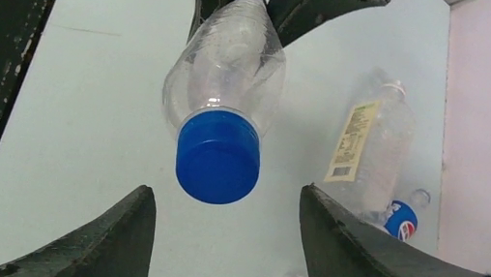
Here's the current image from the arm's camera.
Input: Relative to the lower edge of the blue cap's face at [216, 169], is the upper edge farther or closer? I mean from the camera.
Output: closer
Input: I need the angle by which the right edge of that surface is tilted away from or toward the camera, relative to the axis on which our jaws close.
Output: away by 1°
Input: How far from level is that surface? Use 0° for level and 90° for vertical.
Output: 51°
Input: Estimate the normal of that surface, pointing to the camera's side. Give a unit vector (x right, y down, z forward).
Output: [0.04, 0.51, -0.86]
